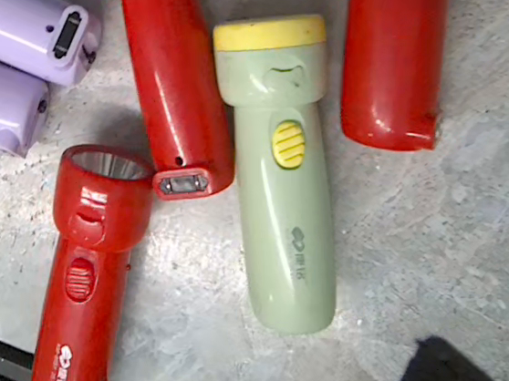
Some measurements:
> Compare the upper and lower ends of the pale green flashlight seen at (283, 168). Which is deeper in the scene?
Lower
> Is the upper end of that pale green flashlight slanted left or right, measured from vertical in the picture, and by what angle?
4 degrees left
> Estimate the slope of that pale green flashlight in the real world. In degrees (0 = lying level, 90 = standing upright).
4 degrees
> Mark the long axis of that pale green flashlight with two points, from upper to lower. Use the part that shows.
(273, 18) and (294, 333)
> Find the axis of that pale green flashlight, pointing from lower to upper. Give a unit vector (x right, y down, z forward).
[-0.04, -0.95, -0.30]
